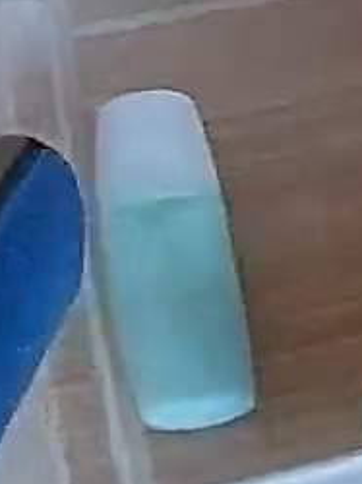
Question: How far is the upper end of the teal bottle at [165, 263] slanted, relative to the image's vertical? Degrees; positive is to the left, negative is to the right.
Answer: 11

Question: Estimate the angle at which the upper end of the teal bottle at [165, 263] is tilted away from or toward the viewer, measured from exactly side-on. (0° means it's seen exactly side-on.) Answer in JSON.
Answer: {"direction": "away", "degrees": 26}

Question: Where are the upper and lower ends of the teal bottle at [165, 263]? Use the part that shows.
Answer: [134, 92] and [201, 432]

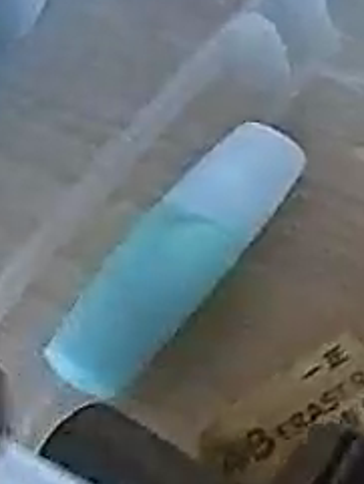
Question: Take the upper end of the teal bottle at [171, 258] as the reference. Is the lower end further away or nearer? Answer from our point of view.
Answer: nearer

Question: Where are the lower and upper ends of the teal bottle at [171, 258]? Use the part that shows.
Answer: [63, 389] and [283, 130]

